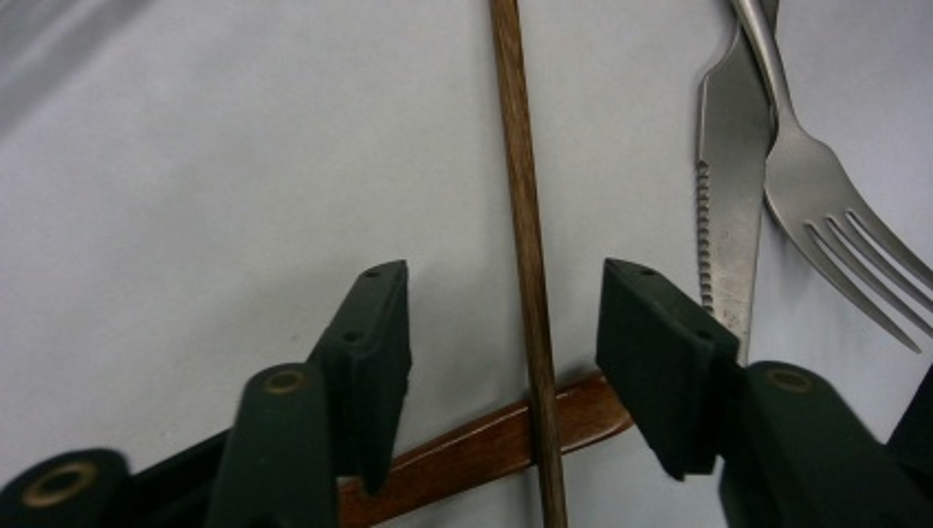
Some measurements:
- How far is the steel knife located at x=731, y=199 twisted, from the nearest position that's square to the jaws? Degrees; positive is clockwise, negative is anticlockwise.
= 5
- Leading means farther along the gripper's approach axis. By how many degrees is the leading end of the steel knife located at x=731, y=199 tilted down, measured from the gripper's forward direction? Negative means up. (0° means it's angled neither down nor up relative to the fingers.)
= -67
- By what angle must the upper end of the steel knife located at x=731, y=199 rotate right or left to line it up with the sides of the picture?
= turn it left by 2 degrees
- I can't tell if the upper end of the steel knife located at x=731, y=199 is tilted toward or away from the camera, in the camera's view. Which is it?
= away from the camera
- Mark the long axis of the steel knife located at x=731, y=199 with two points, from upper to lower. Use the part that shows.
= x=737, y=22 and x=725, y=361
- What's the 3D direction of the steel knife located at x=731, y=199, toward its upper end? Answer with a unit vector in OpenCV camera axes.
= (0.09, -0.99, 0.09)
